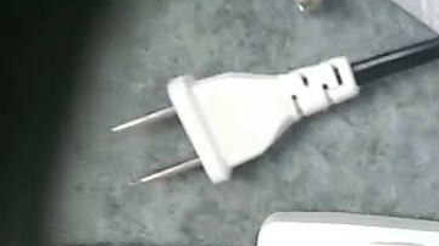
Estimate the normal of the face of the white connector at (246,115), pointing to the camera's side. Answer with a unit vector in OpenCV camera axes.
[-0.15, 0.12, -0.98]
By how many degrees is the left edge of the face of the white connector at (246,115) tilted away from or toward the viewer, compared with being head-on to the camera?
6° away
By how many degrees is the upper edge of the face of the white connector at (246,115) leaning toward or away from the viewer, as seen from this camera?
6° toward
